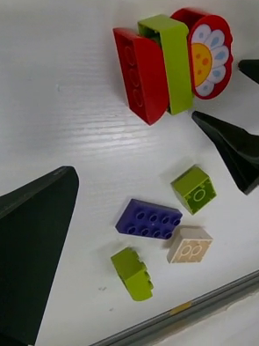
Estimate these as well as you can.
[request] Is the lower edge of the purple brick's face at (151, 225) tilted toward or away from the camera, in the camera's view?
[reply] Away
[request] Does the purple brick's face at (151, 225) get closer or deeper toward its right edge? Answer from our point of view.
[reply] Deeper
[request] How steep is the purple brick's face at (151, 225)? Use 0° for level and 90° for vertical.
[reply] 3 deg
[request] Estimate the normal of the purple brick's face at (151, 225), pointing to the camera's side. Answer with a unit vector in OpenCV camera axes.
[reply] x=0.47, y=0.46, z=-0.76
